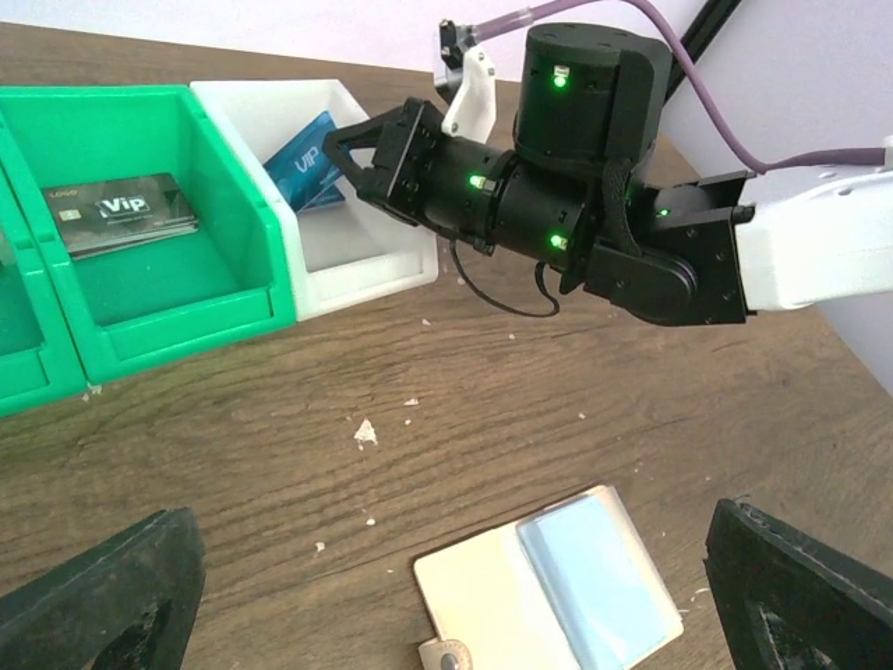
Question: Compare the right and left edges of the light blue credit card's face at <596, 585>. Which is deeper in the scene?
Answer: The right edge

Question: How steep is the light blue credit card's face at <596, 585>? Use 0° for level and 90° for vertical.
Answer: 4 degrees

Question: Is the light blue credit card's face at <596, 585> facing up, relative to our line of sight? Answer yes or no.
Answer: Yes

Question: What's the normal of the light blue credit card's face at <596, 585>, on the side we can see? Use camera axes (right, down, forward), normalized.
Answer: [0.32, -0.53, -0.79]

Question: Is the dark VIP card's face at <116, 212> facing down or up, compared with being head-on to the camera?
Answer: Up

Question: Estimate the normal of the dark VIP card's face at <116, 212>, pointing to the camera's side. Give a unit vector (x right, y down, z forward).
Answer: [0.42, -0.50, -0.76]

